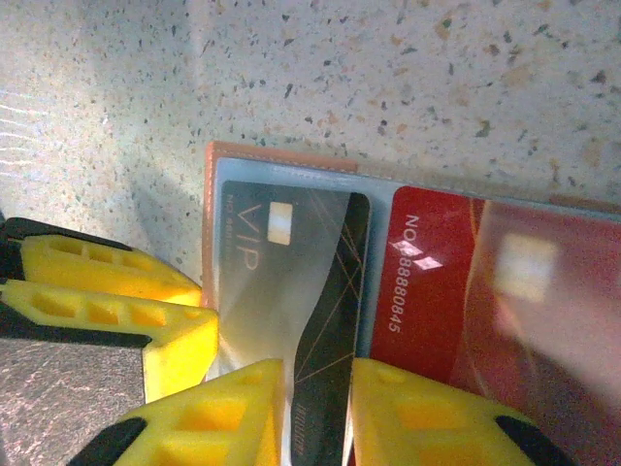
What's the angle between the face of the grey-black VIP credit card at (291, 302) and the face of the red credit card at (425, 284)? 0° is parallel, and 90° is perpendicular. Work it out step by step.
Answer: Normal (right, down, forward): (-0.64, 0.05, -0.76)
Other normal: (-0.61, 0.06, -0.79)
Result: 2°
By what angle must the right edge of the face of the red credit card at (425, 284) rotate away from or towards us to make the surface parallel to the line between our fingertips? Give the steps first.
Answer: Normal (right, down, forward): (-0.61, 0.06, -0.79)
Line between the fingertips: (1.00, -0.01, -0.01)
Result: turn it 37° away from us
